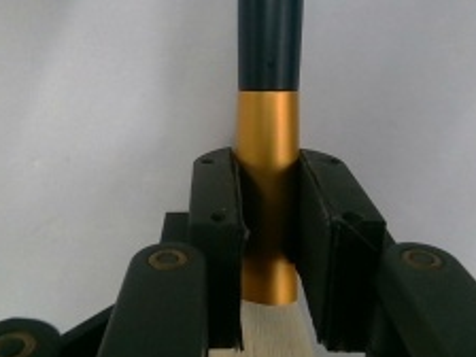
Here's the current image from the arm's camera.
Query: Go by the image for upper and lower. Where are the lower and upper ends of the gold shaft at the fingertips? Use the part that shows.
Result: [267, 304] and [270, 91]
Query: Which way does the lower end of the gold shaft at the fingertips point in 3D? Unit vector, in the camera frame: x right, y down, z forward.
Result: x=0.00, y=0.98, z=0.22
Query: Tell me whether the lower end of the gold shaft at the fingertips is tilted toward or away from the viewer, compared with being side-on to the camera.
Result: away from the viewer
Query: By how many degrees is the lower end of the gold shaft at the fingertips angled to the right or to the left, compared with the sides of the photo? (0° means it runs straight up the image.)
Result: to the left by 1 deg
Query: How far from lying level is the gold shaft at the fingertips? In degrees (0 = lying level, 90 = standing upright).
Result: 1 deg
